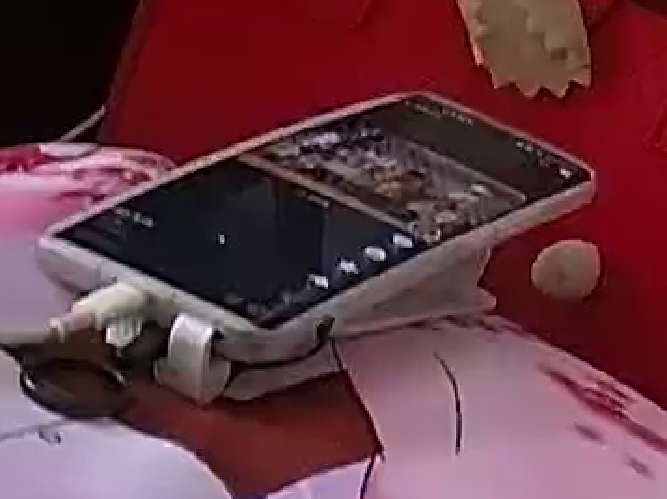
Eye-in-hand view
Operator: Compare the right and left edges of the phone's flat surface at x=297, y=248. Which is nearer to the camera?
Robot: the left edge
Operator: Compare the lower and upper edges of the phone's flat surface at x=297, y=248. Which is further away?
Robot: the upper edge
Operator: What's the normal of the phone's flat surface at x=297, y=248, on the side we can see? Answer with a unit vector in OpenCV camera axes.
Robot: [0.17, -0.84, -0.52]
